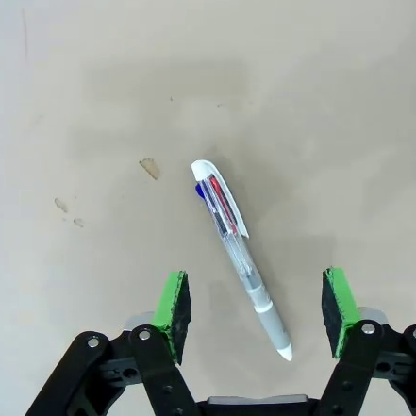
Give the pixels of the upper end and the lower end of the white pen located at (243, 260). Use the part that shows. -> (200, 159) and (288, 361)
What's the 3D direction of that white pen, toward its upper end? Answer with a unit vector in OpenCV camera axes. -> (-0.38, -0.87, -0.31)
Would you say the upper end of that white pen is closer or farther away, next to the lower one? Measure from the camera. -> Closer.
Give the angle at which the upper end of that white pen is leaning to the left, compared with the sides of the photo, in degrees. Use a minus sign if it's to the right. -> 23
